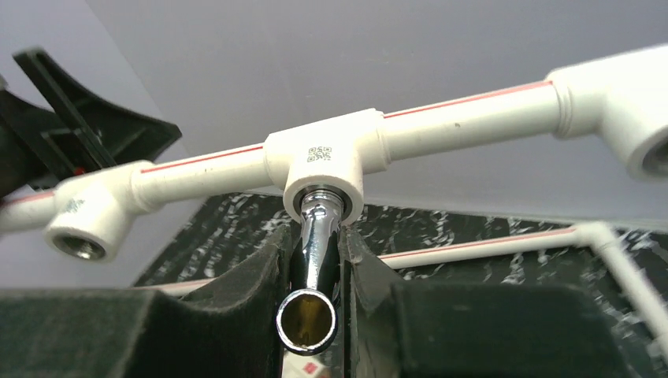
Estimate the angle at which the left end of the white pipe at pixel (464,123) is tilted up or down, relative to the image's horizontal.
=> Down by 12°
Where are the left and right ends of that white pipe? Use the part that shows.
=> (383,140) and (559,103)
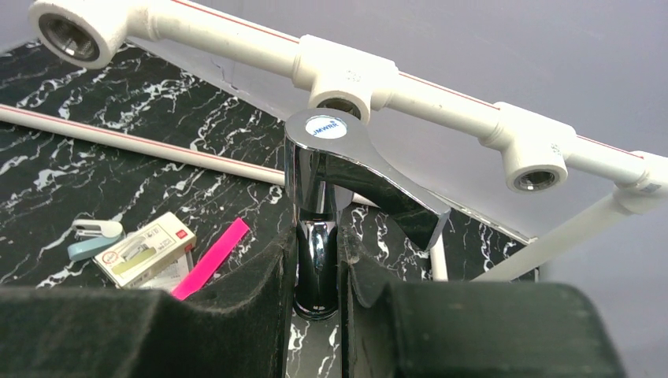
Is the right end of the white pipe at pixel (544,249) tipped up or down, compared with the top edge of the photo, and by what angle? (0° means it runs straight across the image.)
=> Up by 30°
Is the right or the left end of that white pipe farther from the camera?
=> Left
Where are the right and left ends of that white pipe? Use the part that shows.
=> (622,204) and (478,287)
